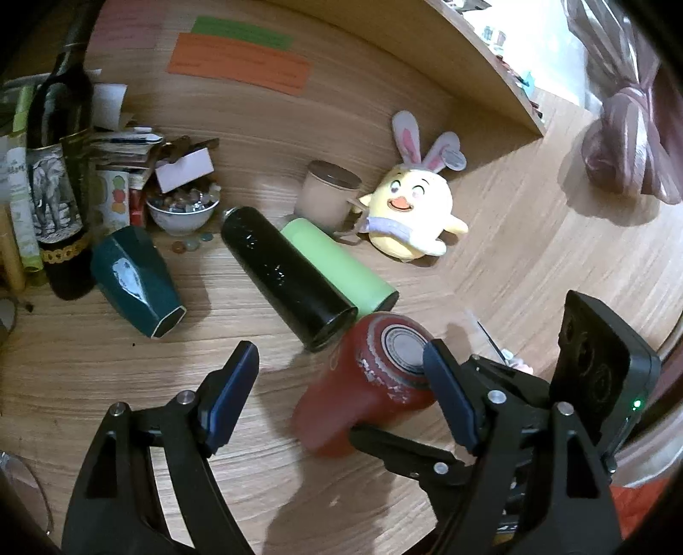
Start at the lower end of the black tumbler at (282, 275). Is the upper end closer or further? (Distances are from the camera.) further
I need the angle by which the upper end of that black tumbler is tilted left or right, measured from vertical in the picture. 39 deg left
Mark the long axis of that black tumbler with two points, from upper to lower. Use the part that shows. (230, 209) and (336, 338)
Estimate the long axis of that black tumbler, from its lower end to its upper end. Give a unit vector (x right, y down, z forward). x=-0.64, y=-0.65, z=0.41
